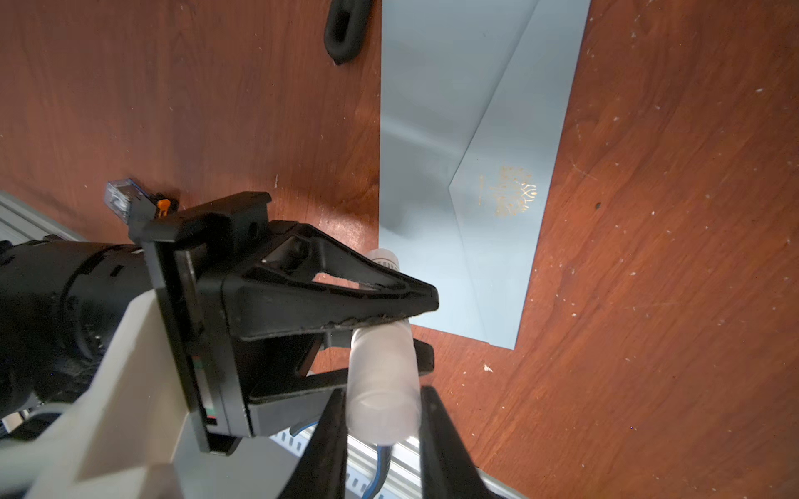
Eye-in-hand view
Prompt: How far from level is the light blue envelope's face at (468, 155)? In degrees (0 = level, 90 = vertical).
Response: 2 deg

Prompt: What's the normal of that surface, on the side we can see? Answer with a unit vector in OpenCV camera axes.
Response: x=-0.29, y=0.34, z=-0.90

